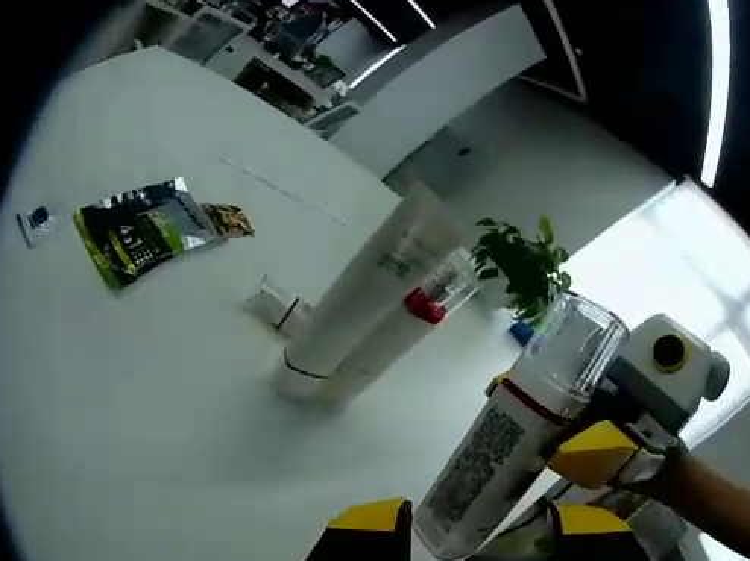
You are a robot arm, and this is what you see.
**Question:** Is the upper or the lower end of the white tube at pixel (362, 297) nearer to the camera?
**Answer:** upper

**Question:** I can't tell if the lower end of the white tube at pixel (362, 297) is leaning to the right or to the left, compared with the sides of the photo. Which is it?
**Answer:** left

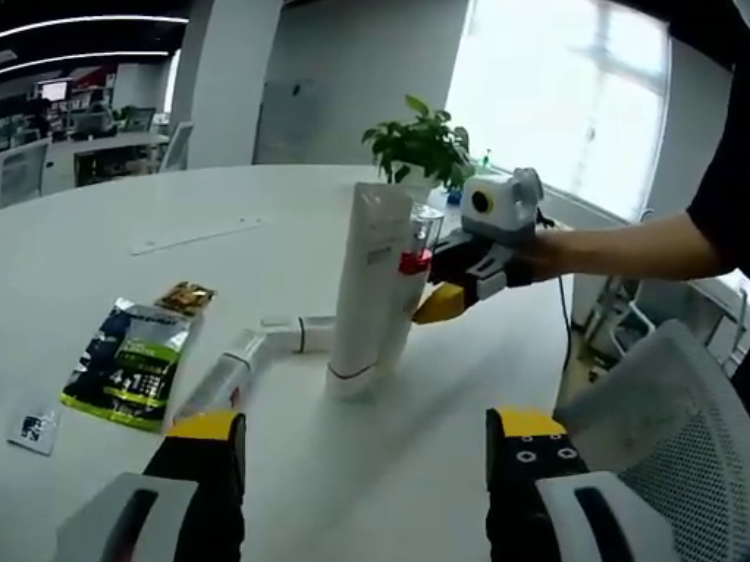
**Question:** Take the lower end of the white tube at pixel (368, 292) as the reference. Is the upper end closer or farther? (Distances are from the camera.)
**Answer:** closer

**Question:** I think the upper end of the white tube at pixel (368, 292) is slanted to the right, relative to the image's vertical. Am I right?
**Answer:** yep

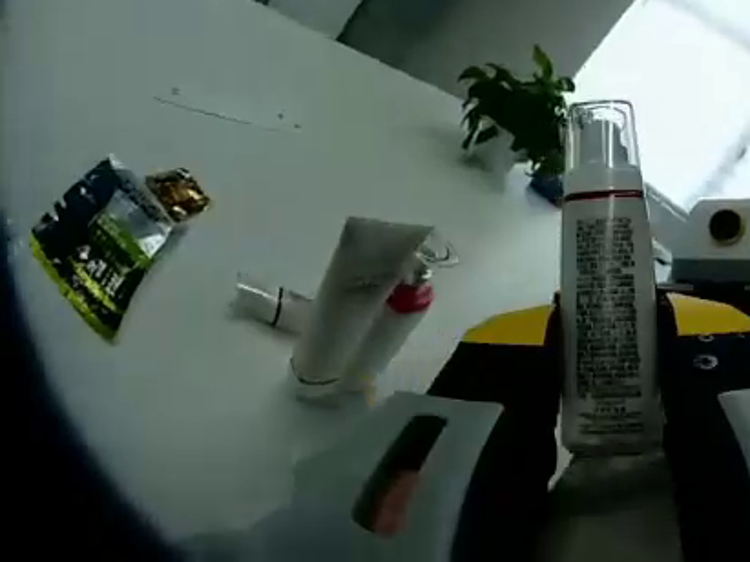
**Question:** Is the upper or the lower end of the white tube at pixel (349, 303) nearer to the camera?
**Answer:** upper

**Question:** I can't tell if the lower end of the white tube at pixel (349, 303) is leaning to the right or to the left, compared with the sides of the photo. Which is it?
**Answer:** left

